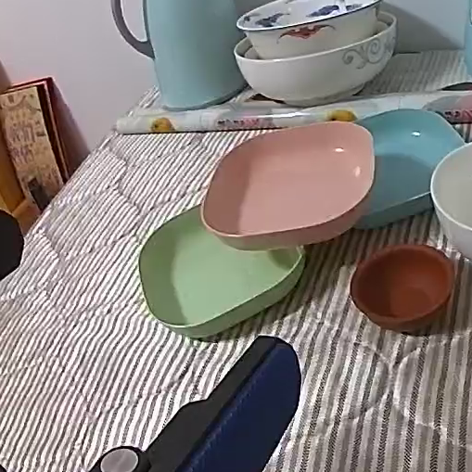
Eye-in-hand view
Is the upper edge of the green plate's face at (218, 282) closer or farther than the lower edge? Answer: farther
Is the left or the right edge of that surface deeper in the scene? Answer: the left edge
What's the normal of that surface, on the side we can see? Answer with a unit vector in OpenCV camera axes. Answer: x=-0.35, y=-0.70, z=-0.62
